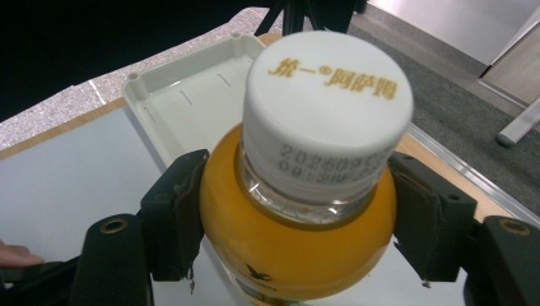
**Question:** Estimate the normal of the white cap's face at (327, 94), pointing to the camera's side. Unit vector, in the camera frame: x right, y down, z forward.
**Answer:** x=0.06, y=-0.51, z=-0.86

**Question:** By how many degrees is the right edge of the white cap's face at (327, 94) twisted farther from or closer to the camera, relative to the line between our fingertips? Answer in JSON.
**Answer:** {"direction": "farther", "degrees": 3}

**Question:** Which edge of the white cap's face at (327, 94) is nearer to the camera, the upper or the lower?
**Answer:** Lower.

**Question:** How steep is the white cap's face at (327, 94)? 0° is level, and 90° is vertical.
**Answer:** 3 degrees.

